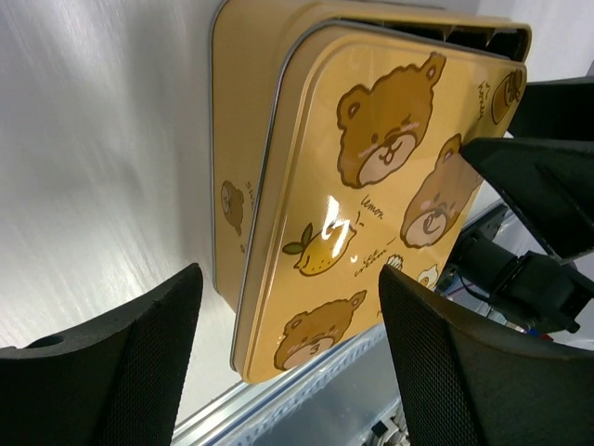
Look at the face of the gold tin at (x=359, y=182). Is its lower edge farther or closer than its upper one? farther
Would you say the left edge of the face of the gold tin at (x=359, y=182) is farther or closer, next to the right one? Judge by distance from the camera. closer
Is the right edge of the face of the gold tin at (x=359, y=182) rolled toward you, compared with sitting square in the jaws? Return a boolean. false
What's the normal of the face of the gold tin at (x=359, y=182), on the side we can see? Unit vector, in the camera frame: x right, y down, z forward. x=0.59, y=0.53, z=-0.61
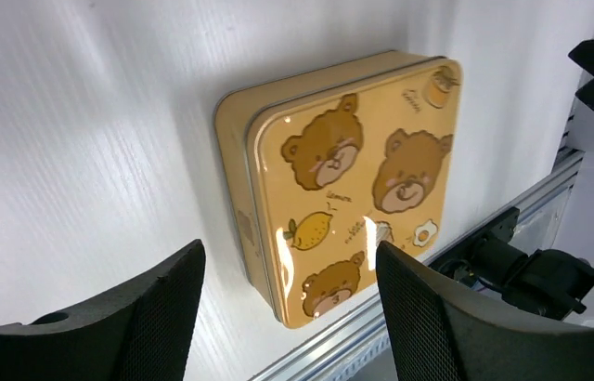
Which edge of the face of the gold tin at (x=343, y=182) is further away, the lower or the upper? the lower edge
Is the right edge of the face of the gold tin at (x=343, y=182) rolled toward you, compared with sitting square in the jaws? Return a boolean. false
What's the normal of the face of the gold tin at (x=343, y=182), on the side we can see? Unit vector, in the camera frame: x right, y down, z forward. x=0.54, y=0.38, z=-0.75
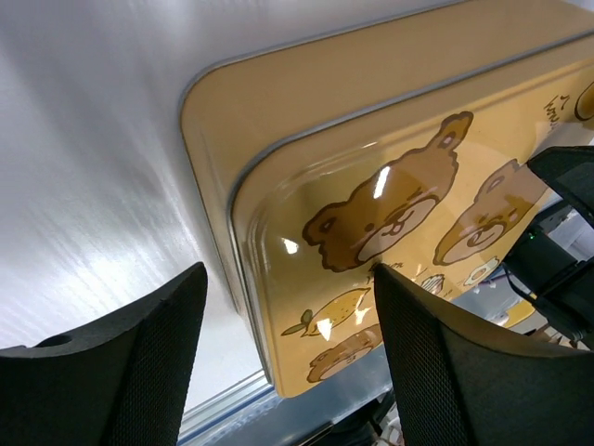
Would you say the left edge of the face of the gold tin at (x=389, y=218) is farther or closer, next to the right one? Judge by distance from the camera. closer
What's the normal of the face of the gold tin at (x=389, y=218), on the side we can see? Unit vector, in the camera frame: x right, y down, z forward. x=0.48, y=0.65, z=-0.59
